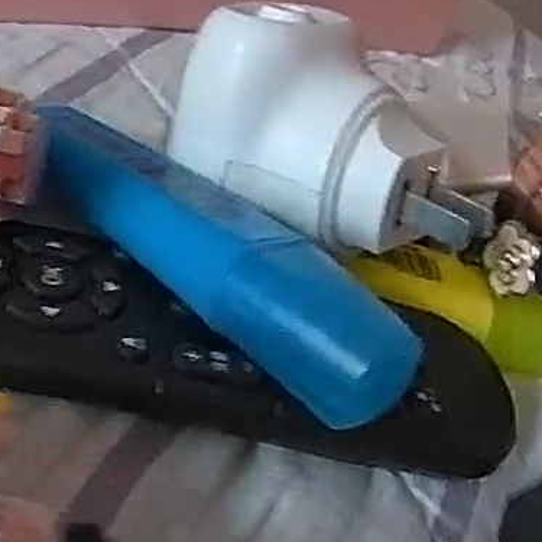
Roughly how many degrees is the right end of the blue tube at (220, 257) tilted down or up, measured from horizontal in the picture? down by 38°
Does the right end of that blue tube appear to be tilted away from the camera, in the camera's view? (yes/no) no
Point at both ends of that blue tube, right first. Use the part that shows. (400, 405) and (30, 119)
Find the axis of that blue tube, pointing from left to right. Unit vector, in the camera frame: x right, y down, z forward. x=0.70, y=0.51, z=-0.50
